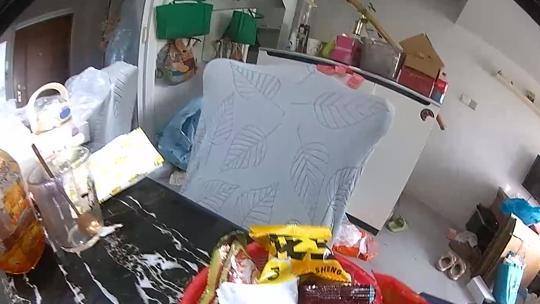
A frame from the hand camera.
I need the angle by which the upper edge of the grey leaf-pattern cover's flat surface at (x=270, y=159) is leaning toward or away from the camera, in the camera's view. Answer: 7 deg away from the camera
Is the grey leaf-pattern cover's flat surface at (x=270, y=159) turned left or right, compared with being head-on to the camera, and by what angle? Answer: 19 deg left
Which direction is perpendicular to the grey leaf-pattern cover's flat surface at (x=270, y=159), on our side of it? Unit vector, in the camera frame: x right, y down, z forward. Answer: [-0.33, -0.13, -0.94]
